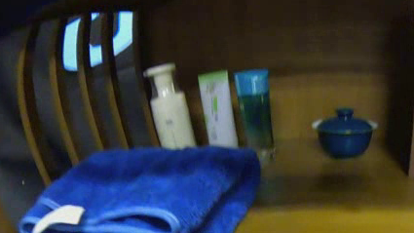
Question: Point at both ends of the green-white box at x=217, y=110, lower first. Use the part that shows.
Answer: x=223, y=149 and x=212, y=72

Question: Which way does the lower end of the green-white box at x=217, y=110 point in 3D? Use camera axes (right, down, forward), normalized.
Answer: x=0.19, y=0.98, z=0.07

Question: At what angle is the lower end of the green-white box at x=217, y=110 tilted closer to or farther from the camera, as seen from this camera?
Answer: Farther by 3 deg

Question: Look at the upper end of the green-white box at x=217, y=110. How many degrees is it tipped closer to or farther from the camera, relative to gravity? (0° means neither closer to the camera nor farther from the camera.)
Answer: Farther by 7 deg

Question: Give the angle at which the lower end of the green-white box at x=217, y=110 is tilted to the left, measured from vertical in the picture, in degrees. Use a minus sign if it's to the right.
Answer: -8

